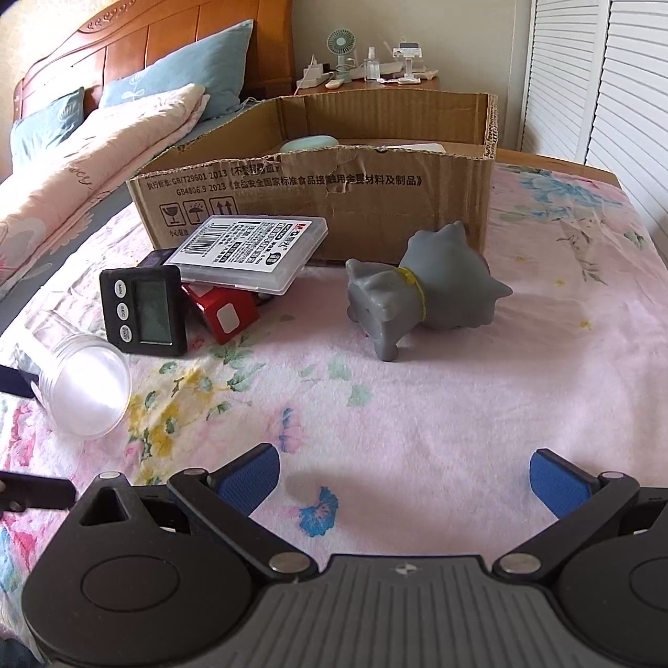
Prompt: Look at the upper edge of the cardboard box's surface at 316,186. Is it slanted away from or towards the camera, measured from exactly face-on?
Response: Towards

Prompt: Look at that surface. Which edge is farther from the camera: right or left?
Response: Left

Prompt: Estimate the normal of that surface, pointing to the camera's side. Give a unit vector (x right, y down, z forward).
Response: (-0.30, 0.69, -0.66)

